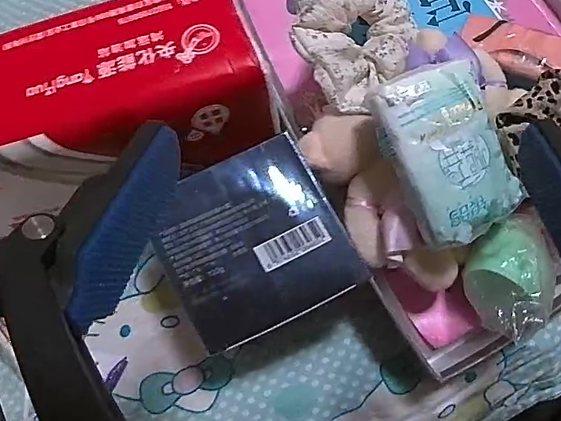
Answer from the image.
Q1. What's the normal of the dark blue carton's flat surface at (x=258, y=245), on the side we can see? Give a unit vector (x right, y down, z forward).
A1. x=-0.02, y=-0.18, z=-0.98

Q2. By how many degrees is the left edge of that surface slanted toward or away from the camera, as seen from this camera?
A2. Away by 4°

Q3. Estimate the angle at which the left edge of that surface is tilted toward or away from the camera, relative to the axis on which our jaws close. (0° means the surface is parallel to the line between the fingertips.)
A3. Toward by 6°

